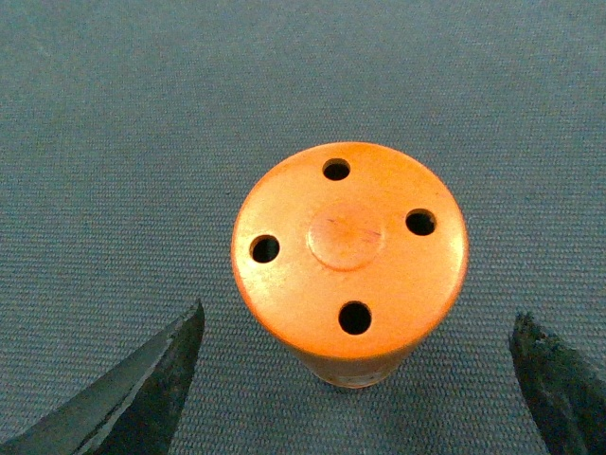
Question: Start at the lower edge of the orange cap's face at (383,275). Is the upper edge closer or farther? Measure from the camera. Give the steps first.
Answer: Normal (right, down, forward): x=-0.10, y=-0.41, z=-0.91
Result: Farther.

